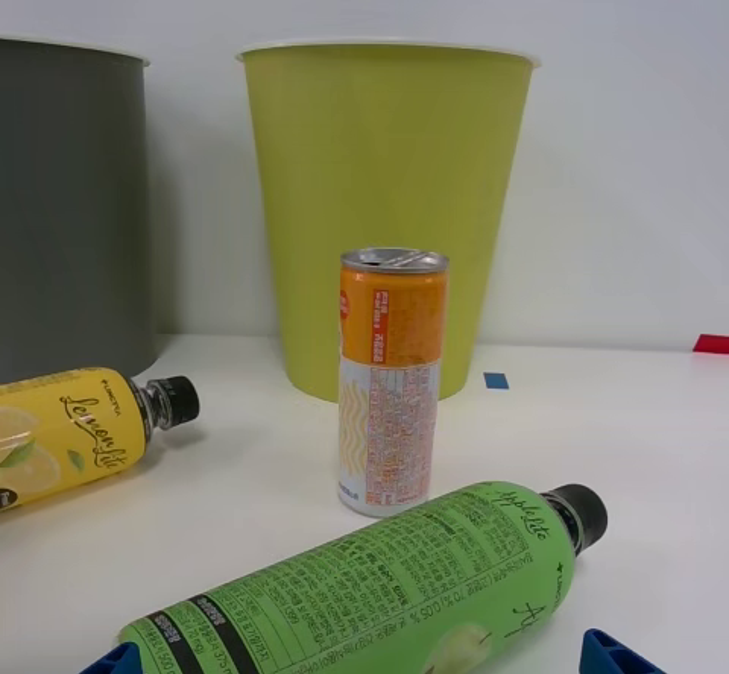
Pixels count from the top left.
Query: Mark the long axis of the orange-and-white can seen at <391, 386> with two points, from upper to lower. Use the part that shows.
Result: <403, 249> and <379, 516>
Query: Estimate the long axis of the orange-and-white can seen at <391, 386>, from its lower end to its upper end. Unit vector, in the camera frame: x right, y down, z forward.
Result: x=0.06, y=-0.96, z=-0.29
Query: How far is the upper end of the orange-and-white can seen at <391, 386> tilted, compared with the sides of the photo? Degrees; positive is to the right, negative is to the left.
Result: 5
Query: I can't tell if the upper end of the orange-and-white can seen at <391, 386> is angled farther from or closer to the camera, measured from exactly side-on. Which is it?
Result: closer to the camera
